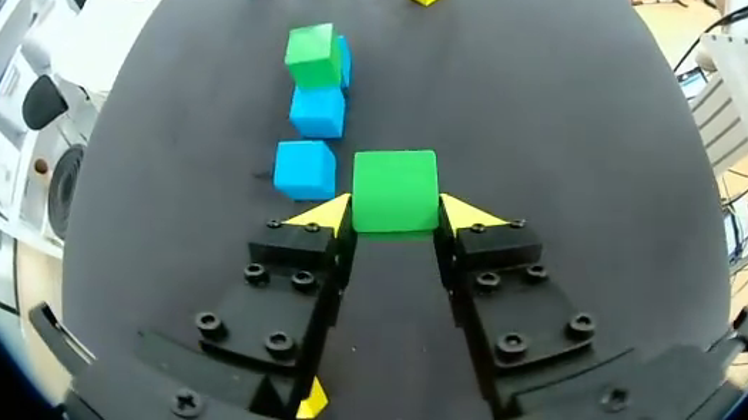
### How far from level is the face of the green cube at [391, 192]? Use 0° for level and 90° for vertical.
4°

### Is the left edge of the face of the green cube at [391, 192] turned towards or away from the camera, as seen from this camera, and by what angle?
away from the camera by 2°

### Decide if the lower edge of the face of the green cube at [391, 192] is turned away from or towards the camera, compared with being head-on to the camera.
towards the camera

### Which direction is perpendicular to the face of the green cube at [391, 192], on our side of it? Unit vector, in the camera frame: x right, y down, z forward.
(-0.09, -0.21, -0.97)

